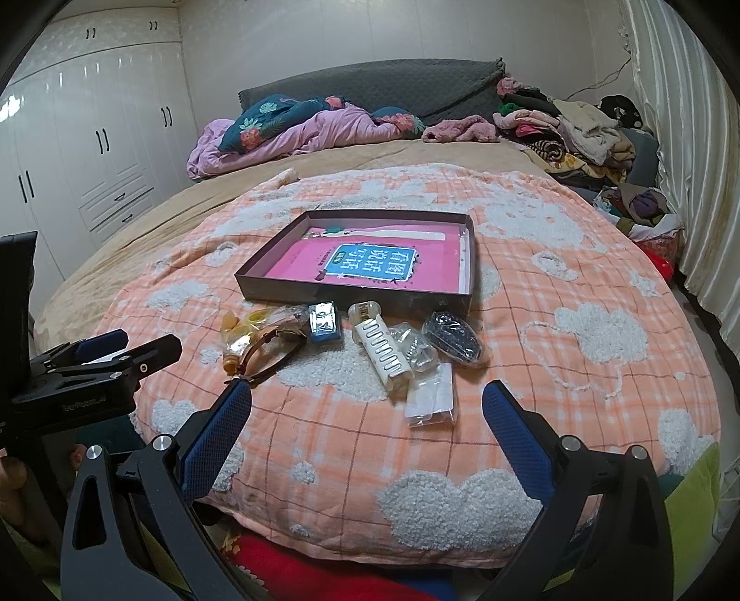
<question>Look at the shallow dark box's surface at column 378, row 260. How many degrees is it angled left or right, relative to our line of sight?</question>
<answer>8 deg left</answer>
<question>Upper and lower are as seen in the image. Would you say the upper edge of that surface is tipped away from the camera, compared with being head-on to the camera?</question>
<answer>Yes</answer>
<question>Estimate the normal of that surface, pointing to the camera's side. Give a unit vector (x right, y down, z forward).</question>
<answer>[-0.09, -0.77, -0.63]</answer>
